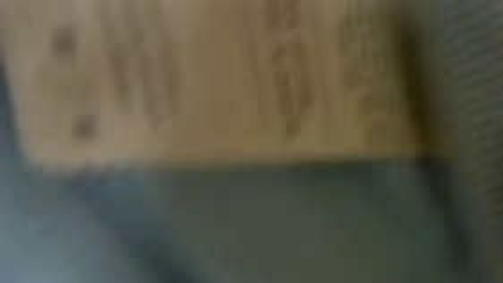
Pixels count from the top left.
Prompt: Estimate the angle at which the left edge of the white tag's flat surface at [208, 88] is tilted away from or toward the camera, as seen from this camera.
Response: away by 14°

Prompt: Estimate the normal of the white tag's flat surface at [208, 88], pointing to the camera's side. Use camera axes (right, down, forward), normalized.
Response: x=-0.18, y=0.20, z=-0.96

